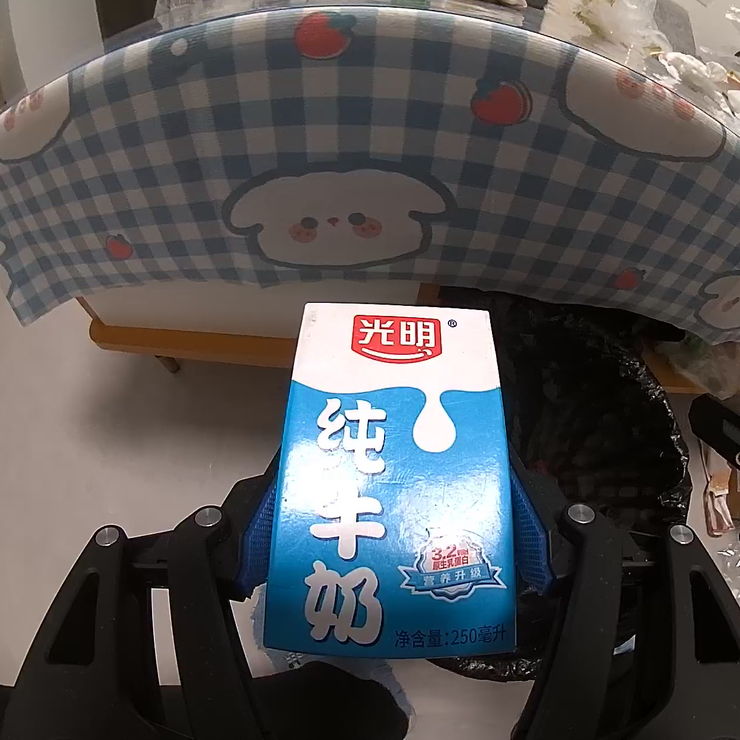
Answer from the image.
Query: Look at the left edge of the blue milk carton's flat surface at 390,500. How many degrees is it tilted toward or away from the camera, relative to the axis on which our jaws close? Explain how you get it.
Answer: Normal (right, down, forward): x=-0.01, y=-0.52, z=-0.85
Line between the fingertips: x=1.00, y=0.01, z=-0.05
Result: 2° toward
